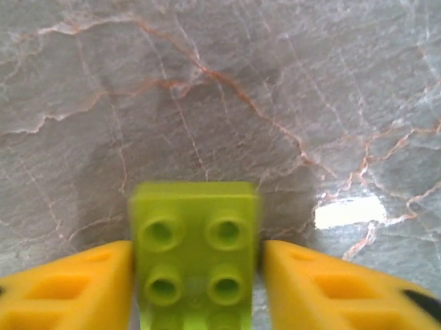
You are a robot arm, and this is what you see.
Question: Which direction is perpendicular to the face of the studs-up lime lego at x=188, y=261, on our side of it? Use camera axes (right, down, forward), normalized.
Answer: [0.06, 0.27, -0.96]

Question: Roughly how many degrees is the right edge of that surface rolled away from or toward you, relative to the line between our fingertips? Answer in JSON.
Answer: {"direction": "none", "degrees": 0}

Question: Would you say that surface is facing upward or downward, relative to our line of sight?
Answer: down

